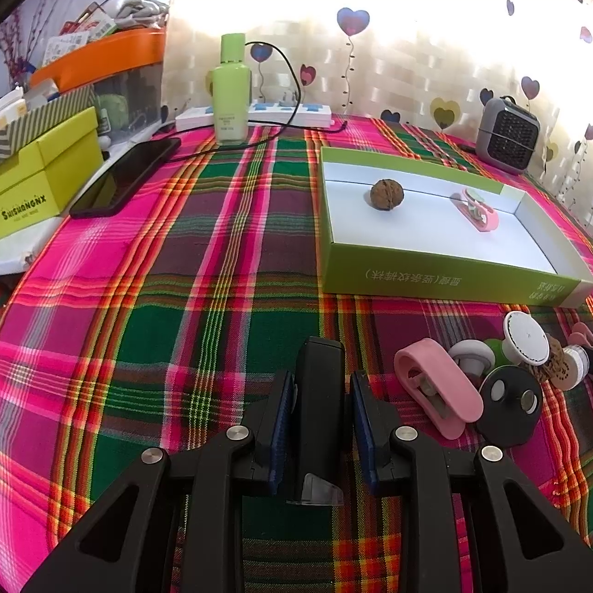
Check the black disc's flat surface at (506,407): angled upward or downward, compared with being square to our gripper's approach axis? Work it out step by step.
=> Normal (right, down, forward): (-0.07, -0.29, -0.95)
Fingers: (0.07, -0.23, 0.97)
Result: Upward.
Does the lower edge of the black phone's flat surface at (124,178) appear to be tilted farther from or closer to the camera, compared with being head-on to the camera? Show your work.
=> Normal (right, down, forward): (0.00, -0.60, -0.80)
Result: Closer to the camera.
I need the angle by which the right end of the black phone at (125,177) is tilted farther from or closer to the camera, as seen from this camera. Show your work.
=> Ends: right (177,135); left (78,226)
Axis, left to right (right, down, forward): (0.22, -0.78, 0.59)
Result: Farther from the camera by 40 deg.
